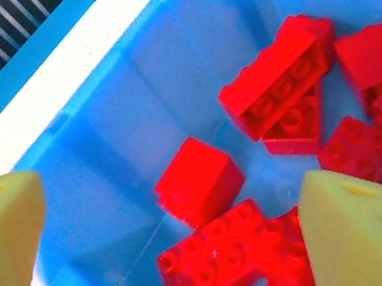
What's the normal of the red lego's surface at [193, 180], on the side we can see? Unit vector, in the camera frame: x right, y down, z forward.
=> (-0.36, -0.43, -0.83)
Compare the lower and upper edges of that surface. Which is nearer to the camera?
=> lower
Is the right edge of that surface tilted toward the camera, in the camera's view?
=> yes
